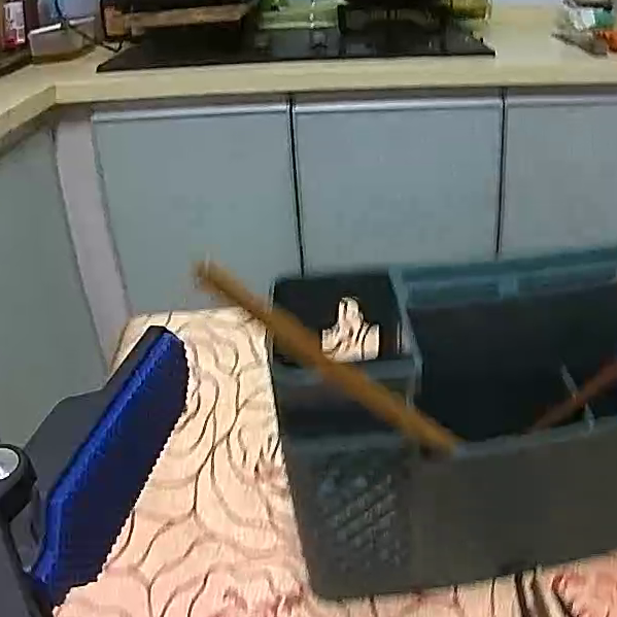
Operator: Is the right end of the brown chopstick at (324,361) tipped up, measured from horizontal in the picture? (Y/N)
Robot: N
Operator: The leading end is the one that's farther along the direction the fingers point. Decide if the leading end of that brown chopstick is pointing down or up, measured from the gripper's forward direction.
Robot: Down
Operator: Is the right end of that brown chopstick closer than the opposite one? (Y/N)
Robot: N
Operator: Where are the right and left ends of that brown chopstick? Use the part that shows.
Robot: (453,453) and (199,262)
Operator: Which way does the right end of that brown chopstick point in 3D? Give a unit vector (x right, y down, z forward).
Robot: (0.58, 0.49, 0.66)
